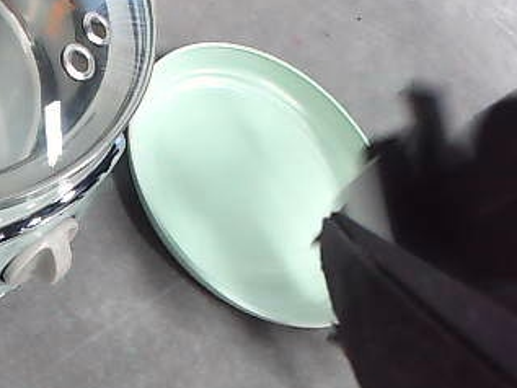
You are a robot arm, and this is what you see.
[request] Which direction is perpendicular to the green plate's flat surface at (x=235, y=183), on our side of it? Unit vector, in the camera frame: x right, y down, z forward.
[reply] [0.54, -0.45, -0.71]
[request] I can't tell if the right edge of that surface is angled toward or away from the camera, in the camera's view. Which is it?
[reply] Away
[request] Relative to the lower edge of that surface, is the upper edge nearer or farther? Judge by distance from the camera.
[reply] Farther
